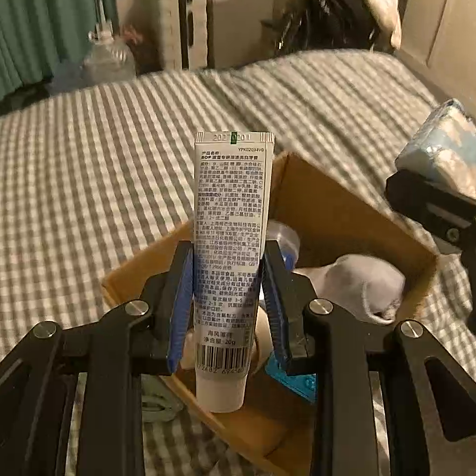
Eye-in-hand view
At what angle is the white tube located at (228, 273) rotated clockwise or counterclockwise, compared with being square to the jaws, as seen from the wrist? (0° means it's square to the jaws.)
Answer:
3 degrees clockwise
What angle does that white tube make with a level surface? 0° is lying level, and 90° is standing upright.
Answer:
35 degrees
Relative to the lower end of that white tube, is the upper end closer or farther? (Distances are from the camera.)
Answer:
closer
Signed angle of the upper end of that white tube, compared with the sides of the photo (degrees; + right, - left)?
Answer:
4
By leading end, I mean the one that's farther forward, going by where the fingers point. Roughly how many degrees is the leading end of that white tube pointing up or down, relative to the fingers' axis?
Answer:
71 degrees up
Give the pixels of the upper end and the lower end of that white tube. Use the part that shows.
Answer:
(237, 131) and (219, 412)
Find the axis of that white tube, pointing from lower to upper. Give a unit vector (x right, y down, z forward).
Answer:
(0.06, -0.99, -0.15)
